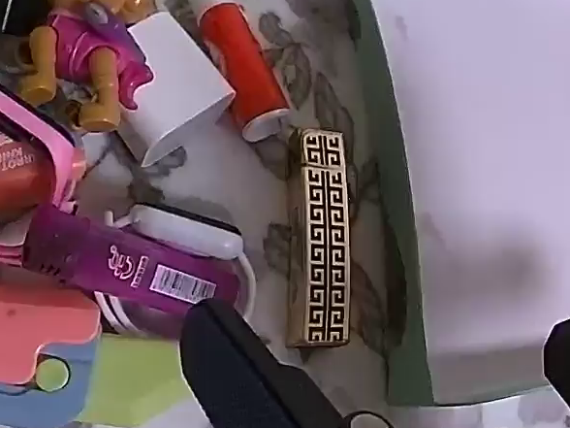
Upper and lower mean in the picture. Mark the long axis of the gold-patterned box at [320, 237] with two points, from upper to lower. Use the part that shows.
[312, 127] and [319, 348]

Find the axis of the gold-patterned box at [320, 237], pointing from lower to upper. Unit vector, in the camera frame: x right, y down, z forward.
(-0.05, -0.96, 0.29)

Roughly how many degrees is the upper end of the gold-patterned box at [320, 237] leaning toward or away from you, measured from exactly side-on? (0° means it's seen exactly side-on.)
15° away

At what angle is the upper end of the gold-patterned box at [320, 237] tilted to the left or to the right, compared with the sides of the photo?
2° left

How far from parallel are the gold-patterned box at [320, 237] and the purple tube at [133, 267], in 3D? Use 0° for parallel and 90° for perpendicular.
86°

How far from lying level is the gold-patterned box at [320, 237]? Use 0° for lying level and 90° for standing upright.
1°

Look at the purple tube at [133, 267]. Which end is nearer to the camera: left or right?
Left

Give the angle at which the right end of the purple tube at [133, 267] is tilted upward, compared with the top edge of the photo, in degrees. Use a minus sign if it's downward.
-15

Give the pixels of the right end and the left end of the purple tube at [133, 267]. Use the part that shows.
[241, 295] and [25, 237]

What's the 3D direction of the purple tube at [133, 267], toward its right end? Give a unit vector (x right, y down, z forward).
(0.70, 0.25, 0.67)

